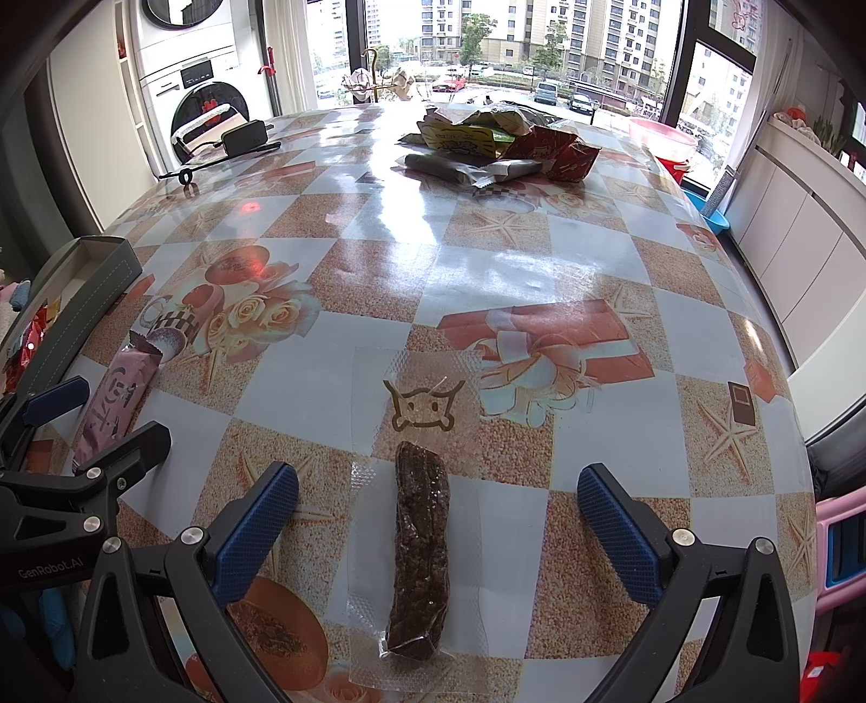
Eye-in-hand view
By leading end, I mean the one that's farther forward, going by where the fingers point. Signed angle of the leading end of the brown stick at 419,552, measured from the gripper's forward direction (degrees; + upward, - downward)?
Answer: 39
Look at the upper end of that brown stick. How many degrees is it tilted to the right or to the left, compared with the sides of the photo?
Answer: 3° to the right
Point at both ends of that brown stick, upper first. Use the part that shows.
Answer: 425,442 and 414,660
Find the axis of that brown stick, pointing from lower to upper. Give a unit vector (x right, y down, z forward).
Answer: x=0.04, y=-0.78, z=0.63
